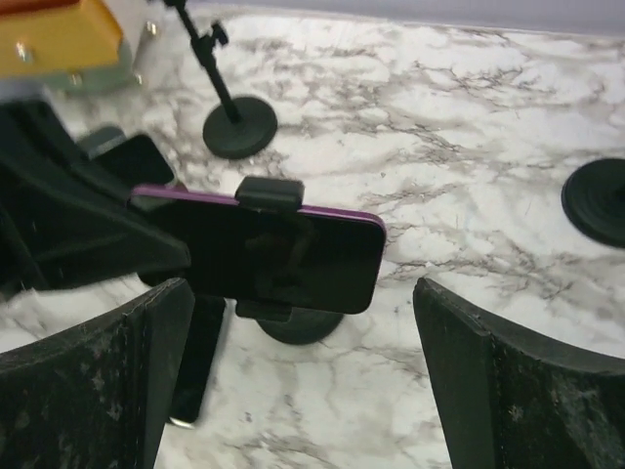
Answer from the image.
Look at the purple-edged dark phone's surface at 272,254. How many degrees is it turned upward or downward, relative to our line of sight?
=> down by 34 degrees
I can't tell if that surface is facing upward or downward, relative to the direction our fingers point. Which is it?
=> up
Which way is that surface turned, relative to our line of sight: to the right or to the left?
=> left
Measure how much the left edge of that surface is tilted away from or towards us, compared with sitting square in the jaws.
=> away by 5 degrees
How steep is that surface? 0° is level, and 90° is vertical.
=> 55 degrees
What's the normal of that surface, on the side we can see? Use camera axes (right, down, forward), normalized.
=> (-0.10, 0.51, -0.86)
